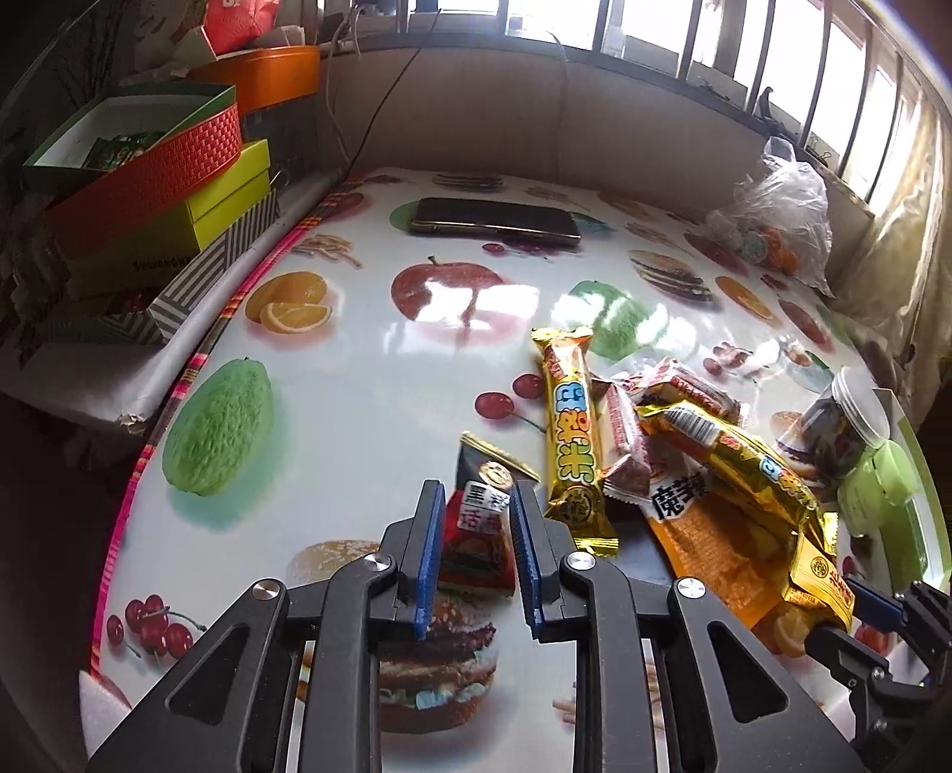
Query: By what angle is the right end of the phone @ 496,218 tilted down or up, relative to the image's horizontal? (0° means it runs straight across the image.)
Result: 6° down
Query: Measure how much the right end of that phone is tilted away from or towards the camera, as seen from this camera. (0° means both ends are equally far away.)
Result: 2° away from the camera
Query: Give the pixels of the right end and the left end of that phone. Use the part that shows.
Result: 581,230 and 410,213
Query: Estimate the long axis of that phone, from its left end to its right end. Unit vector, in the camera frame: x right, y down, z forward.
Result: x=1.00, y=0.08, z=0.02
